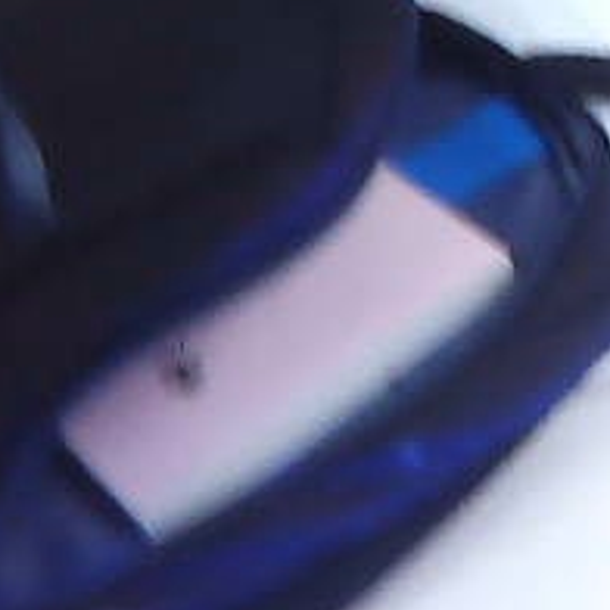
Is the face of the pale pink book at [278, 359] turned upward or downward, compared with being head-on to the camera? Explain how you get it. Normal (right, down, forward): [-0.18, -0.69, -0.70]
Result: Up.
